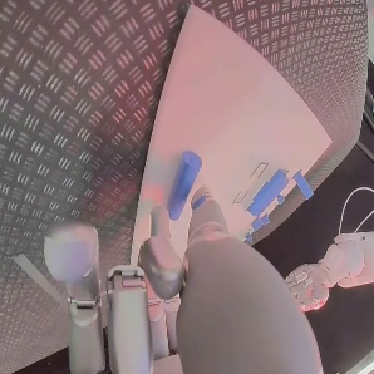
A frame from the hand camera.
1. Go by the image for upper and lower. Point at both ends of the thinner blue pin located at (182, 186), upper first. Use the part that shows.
(194, 153) and (171, 219)
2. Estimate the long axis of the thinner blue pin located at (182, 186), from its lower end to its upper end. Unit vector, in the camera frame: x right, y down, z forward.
(0.33, -0.70, -0.64)
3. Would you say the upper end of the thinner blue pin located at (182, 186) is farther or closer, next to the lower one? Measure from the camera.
Closer
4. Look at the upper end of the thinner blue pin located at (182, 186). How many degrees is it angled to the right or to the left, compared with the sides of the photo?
20° right
